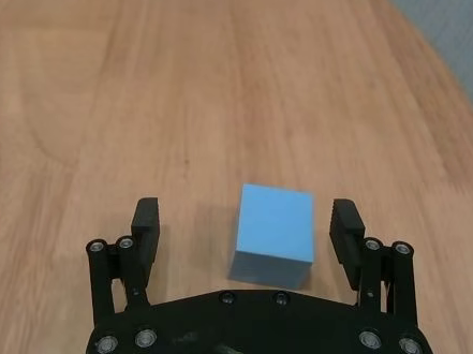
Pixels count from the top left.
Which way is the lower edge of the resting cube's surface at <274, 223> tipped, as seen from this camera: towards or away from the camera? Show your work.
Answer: Normal (right, down, forward): [0.11, -0.52, -0.85]
Result: Towards.
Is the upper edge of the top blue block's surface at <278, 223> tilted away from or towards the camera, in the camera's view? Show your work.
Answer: Normal (right, down, forward): [0.12, -0.52, -0.85]
Result: Away.
